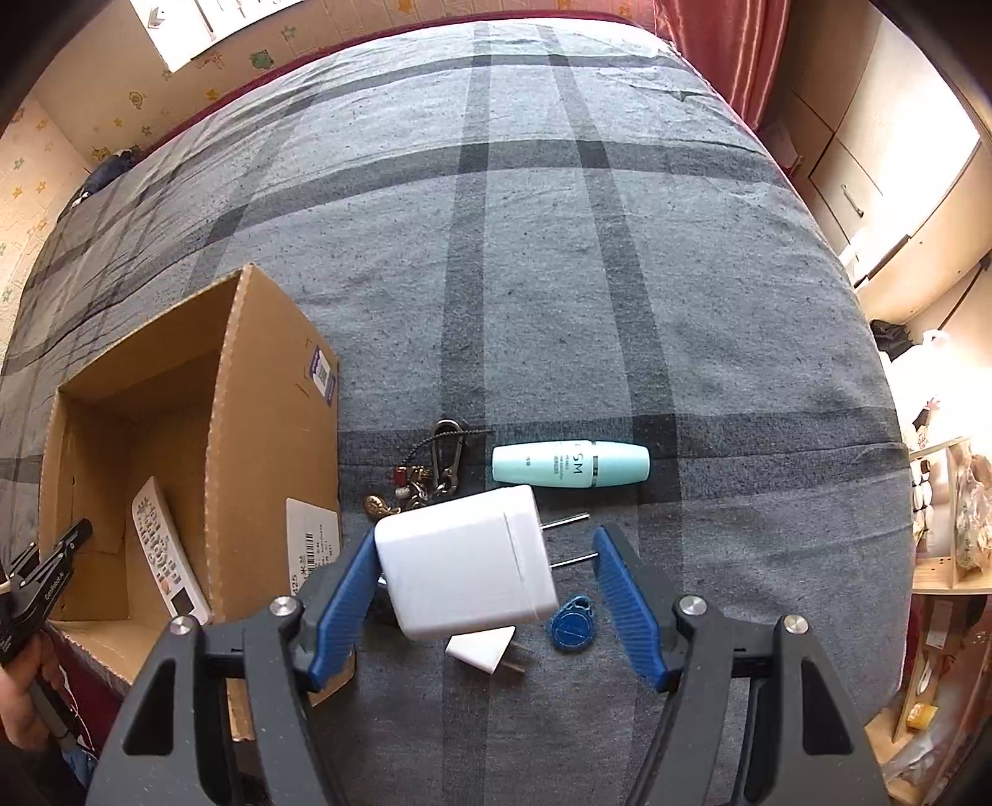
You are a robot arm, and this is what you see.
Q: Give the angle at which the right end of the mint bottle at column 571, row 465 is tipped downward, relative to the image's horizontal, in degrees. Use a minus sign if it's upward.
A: -1
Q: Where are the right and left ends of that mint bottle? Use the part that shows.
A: column 650, row 464 and column 491, row 465
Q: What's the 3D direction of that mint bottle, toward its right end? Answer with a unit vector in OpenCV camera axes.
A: x=0.99, y=-0.02, z=-0.13
